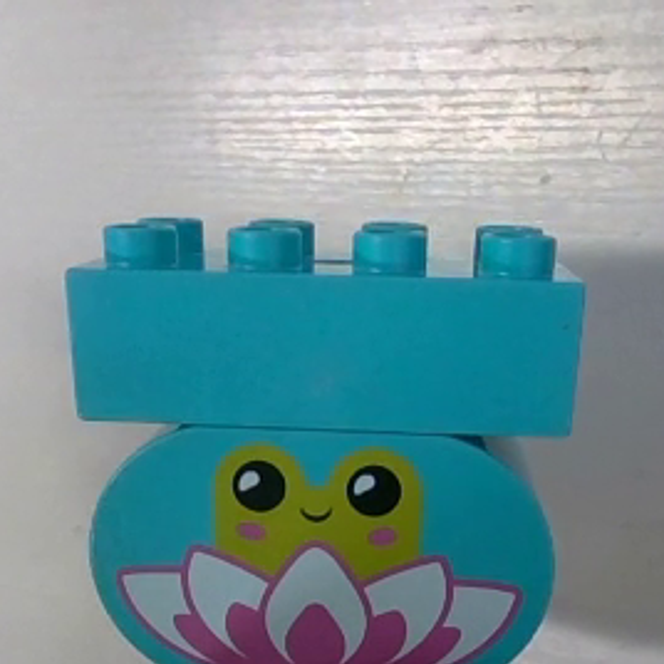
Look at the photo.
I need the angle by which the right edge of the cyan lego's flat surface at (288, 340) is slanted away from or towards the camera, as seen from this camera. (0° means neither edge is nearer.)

Towards by 8 degrees.

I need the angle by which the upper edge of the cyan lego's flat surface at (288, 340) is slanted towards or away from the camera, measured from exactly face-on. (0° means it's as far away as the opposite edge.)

Towards by 7 degrees.

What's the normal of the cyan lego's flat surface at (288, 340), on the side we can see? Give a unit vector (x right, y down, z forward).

[-0.09, 0.11, -0.99]

